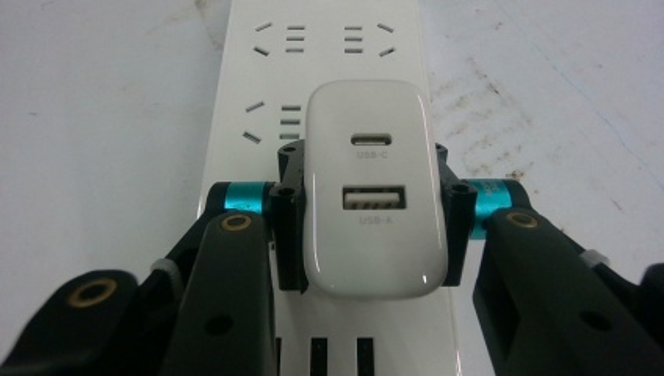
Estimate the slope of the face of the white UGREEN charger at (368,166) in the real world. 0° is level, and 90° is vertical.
3 degrees

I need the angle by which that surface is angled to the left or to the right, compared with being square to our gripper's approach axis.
left by 1 degree

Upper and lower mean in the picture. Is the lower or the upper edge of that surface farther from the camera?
upper

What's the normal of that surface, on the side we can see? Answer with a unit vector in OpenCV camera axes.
(-0.01, -0.31, -0.95)

